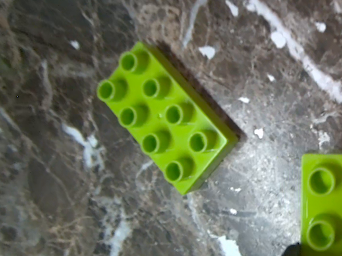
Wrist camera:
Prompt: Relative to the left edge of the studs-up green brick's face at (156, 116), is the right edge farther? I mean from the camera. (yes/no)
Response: No.

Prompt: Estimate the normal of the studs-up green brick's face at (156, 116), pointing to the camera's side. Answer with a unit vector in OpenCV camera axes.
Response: x=-0.62, y=-0.01, z=-0.78

